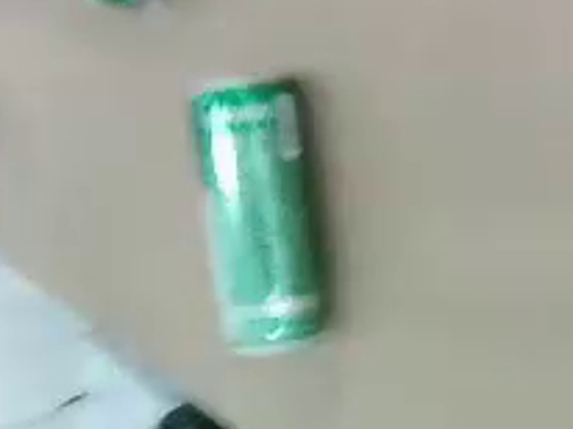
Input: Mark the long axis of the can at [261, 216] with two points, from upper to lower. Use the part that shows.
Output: [243, 82] and [279, 351]
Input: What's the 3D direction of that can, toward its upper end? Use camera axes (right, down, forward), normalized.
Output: x=-0.13, y=-0.99, z=-0.04
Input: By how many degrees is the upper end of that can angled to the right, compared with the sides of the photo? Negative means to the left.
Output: -8
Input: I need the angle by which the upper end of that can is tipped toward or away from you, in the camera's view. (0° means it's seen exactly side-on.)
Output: 2 degrees toward
